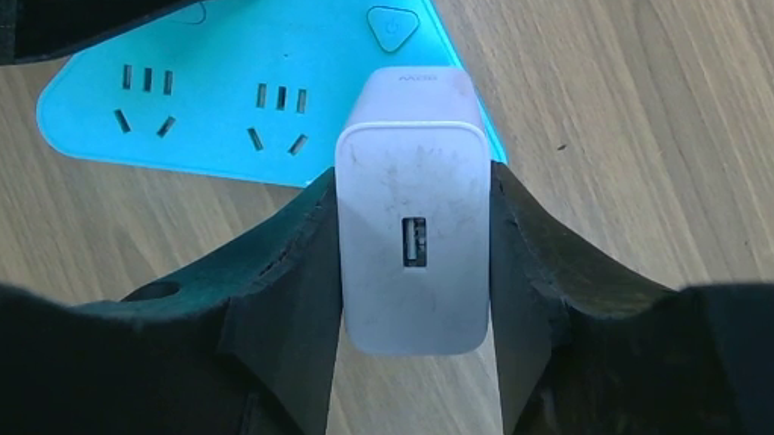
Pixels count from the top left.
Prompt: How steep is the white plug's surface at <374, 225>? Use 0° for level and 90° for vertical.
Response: 11 degrees

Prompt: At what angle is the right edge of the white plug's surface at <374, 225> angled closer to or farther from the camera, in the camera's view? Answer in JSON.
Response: {"direction": "closer", "degrees": 4}

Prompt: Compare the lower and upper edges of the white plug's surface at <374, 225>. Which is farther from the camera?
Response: lower

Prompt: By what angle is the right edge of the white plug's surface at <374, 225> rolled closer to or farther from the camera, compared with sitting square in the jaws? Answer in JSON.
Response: {"direction": "farther", "degrees": 2}

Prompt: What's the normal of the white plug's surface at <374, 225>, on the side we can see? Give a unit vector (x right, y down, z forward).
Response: [-0.05, 0.32, -0.94]

